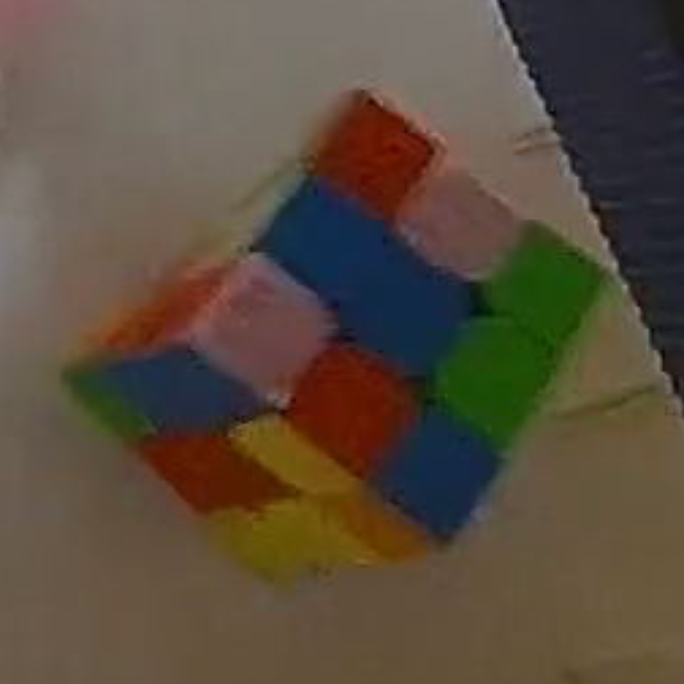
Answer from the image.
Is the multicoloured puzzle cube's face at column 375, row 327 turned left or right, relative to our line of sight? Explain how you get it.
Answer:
Normal (right, down, forward): x=0.40, y=-0.21, z=-0.89
Result: right
